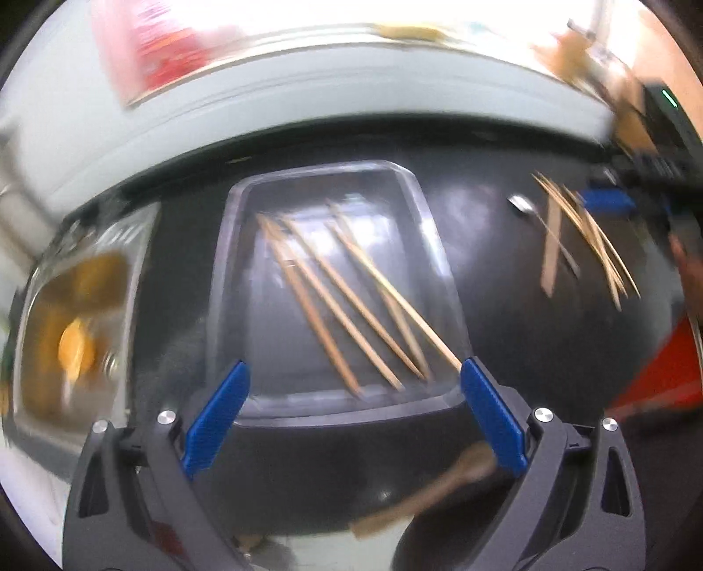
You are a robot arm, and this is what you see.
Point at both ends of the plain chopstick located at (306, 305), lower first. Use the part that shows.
(358, 394) and (258, 214)

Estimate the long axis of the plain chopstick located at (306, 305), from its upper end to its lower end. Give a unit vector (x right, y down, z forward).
[0.51, 0.76, -0.41]

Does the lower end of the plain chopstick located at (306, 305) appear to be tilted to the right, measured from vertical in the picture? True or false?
True.

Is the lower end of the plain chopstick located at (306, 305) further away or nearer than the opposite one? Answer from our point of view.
Nearer.

